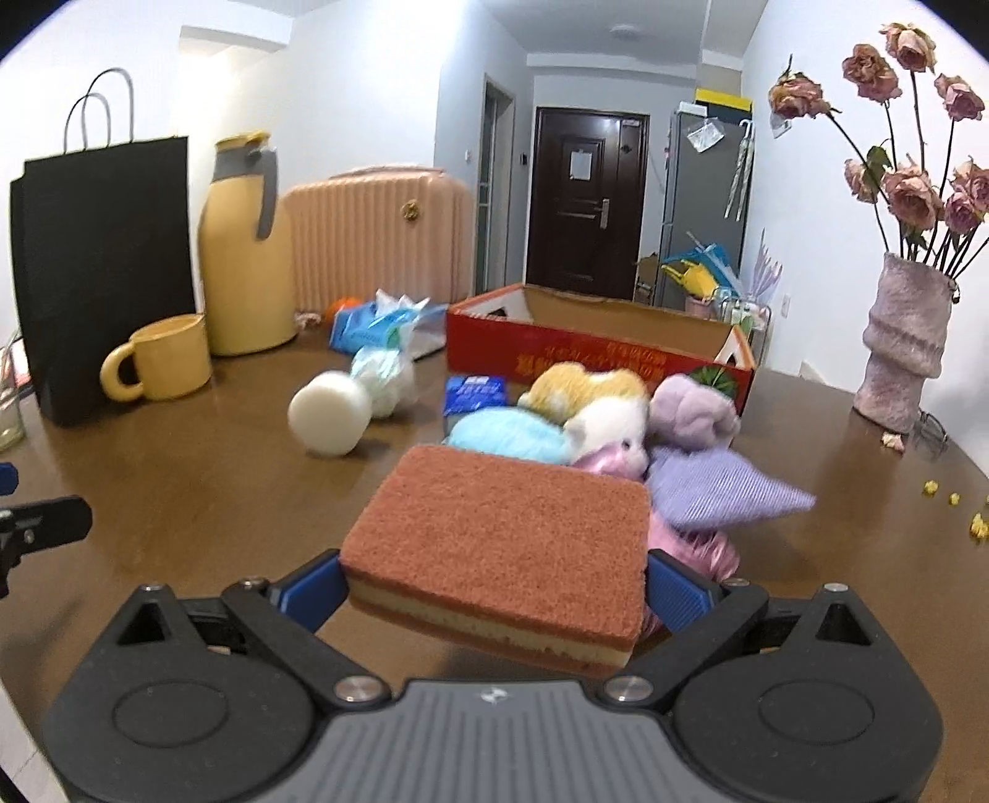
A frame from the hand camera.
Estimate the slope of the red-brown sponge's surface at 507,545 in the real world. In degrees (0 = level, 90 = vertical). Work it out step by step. Normal (right, down, forward): [0.02, -0.84, -0.54]
Up: [0.05, -0.91, -0.41]
Result: 9 deg
